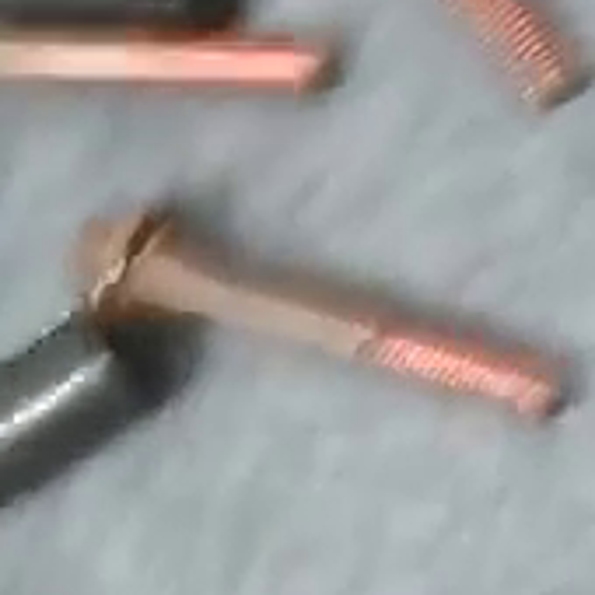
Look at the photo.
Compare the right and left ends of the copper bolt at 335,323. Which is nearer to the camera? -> the right end
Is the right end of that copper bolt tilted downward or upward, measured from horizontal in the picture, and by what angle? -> downward by 17°
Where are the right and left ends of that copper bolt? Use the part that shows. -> 565,392 and 76,246
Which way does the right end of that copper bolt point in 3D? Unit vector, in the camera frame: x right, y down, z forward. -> x=0.88, y=0.27, z=-0.38
